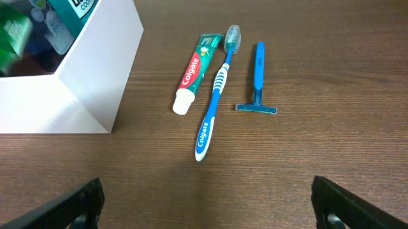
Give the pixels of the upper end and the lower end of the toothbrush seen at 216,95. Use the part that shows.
237,25 and 196,160

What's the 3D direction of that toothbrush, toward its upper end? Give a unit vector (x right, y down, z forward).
x=0.27, y=-0.83, z=0.49

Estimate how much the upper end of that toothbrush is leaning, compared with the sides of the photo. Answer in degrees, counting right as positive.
17

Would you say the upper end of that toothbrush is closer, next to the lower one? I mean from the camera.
no

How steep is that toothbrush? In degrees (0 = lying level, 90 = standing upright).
1 deg

